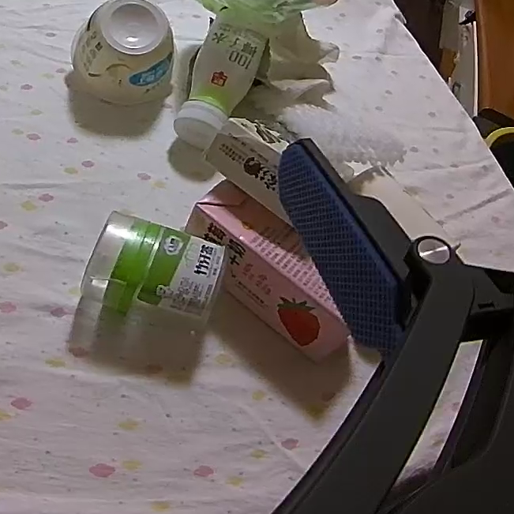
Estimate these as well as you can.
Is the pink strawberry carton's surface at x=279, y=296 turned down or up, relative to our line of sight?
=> down
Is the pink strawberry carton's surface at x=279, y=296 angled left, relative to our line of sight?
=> yes
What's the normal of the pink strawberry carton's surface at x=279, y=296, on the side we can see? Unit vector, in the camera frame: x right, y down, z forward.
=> [-0.56, 0.56, -0.61]
